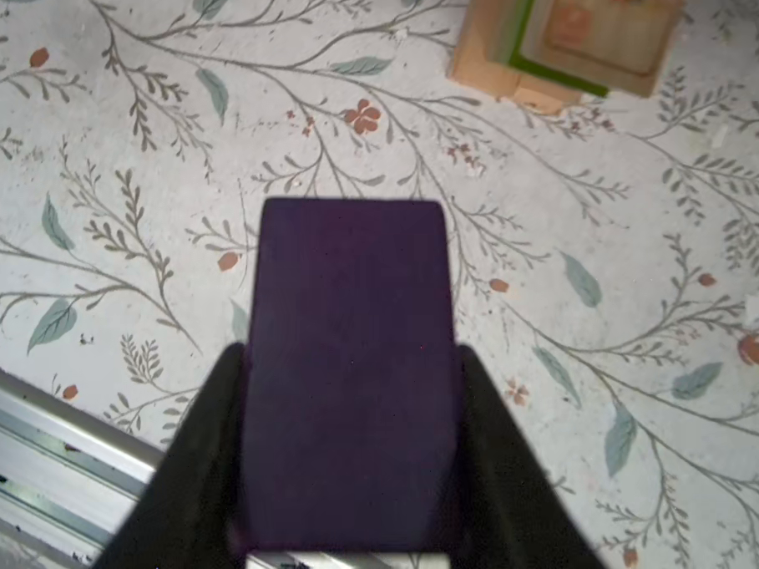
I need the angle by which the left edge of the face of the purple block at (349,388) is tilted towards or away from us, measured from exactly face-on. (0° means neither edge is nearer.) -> 0 deg.
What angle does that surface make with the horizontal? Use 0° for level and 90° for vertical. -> 34 deg.
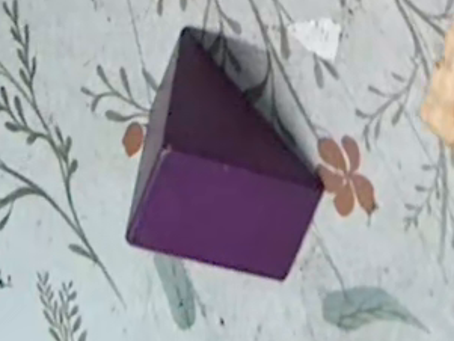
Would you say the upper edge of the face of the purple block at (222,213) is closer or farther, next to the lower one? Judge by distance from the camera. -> Closer.
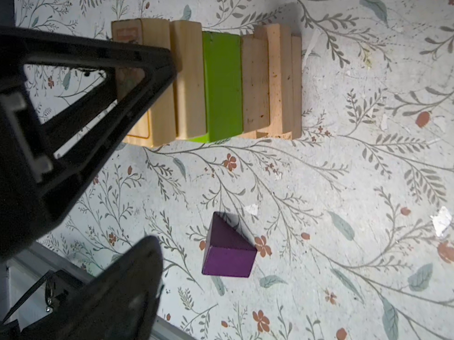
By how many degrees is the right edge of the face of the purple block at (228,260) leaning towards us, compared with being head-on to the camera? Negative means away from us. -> -4
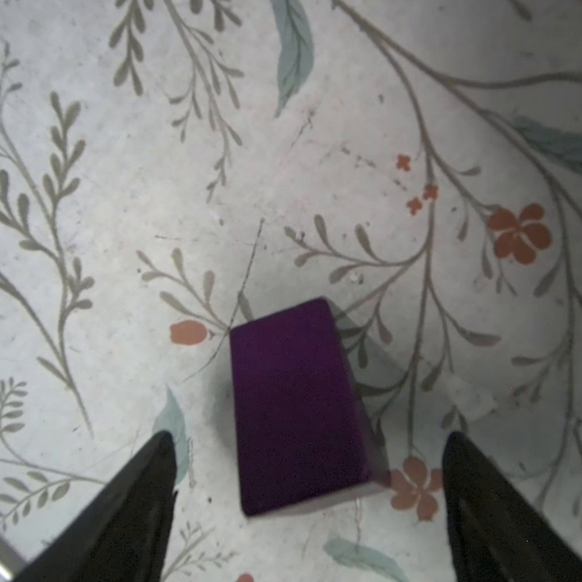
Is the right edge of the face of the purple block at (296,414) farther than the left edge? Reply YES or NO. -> NO
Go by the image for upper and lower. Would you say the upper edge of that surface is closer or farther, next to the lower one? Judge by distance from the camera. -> Farther.
